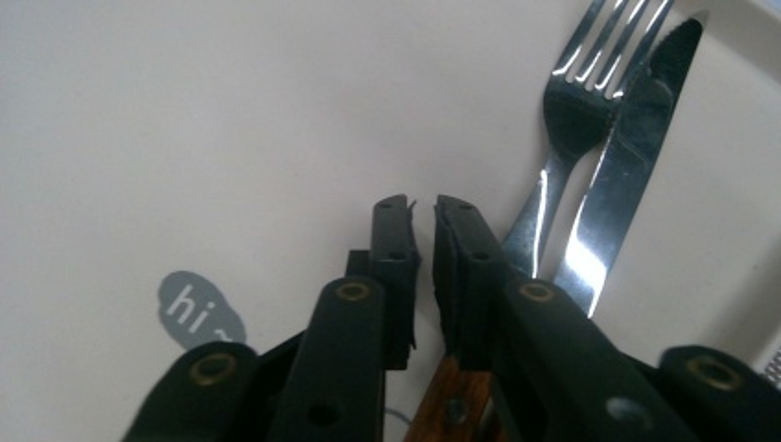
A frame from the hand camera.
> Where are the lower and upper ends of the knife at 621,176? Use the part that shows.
568,307 and 686,18
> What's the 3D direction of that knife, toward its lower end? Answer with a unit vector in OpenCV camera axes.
[-0.45, 0.88, -0.16]
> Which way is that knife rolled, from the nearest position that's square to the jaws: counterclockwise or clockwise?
clockwise
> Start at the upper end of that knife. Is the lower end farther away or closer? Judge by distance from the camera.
closer
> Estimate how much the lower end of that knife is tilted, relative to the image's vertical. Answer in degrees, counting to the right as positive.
-22
